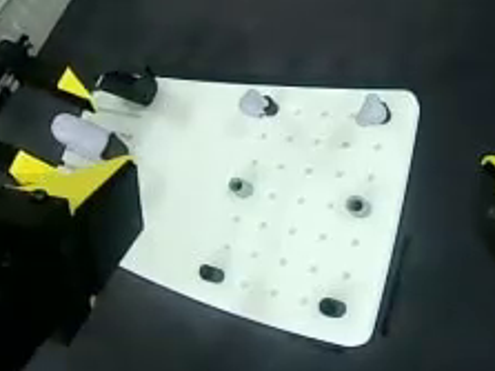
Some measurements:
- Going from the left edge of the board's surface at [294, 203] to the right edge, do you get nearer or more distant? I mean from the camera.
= Nearer
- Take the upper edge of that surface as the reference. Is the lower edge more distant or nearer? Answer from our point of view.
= Nearer
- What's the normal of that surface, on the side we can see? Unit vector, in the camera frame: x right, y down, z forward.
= (-0.47, -0.33, -0.82)
